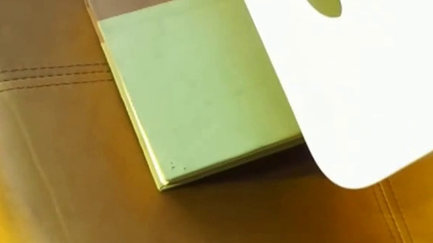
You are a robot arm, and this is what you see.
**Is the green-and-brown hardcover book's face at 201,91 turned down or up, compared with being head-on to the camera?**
up

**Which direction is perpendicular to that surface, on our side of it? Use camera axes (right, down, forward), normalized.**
(0.01, -0.35, -0.94)

